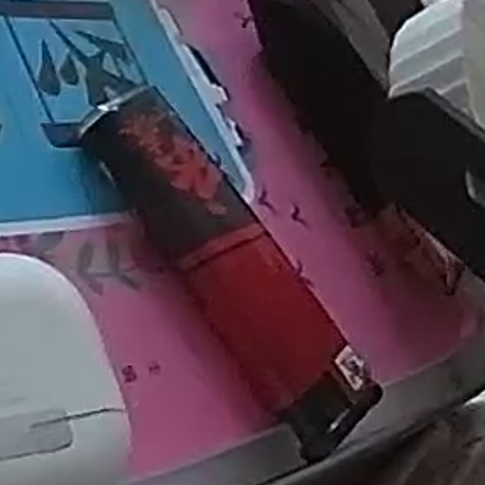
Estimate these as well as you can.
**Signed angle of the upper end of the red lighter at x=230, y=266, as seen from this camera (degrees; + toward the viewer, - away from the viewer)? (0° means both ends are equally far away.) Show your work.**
Ends: upper x=109, y=96; lower x=341, y=439
Axis, lower to upper (right, down, forward): [-0.60, -0.80, 0.01]
Result: 0

